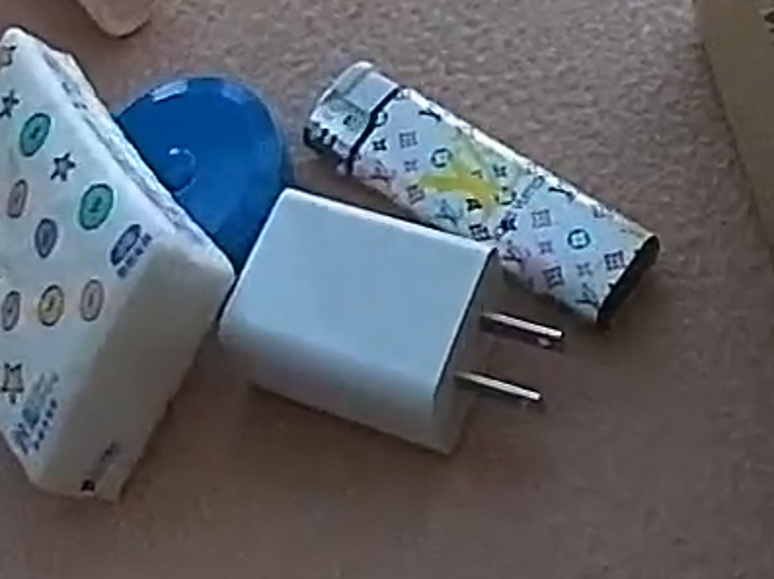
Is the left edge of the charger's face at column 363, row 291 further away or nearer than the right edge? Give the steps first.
Normal (right, down, forward): (-0.20, -0.49, -0.85)
Result: further away
